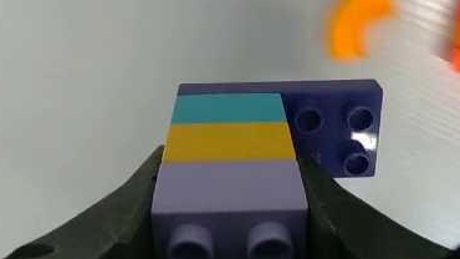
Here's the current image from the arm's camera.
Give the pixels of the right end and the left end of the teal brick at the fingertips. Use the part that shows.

(x=285, y=107) and (x=172, y=110)

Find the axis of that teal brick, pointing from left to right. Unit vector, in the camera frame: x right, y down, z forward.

(1.00, -0.02, -0.09)

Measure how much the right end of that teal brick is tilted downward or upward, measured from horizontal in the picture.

1 degree up.

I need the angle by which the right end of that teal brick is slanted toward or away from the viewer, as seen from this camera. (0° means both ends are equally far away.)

5 degrees toward.

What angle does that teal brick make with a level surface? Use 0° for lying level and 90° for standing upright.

11 degrees.

